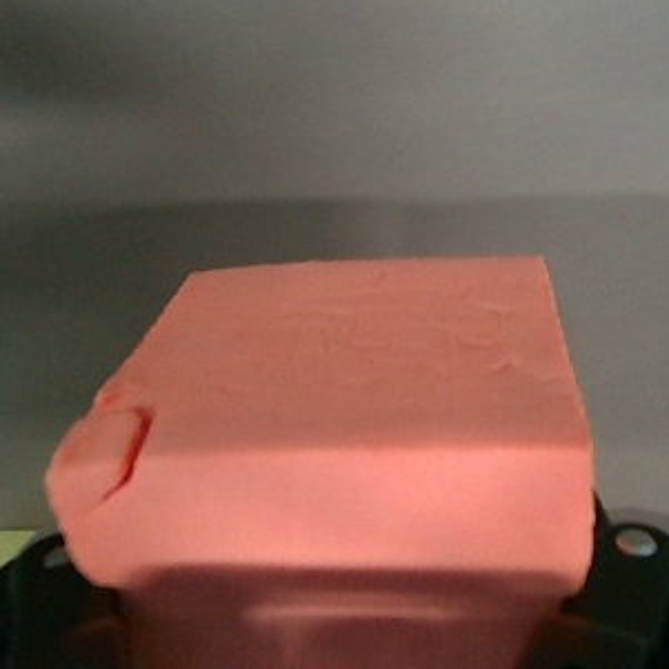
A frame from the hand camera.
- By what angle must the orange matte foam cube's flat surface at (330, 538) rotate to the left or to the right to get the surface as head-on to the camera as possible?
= turn it right by 8°
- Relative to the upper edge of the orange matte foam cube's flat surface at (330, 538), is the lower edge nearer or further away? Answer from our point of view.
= further away
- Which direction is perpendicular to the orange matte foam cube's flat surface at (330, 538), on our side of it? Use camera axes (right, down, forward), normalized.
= (-0.11, 0.48, -0.87)
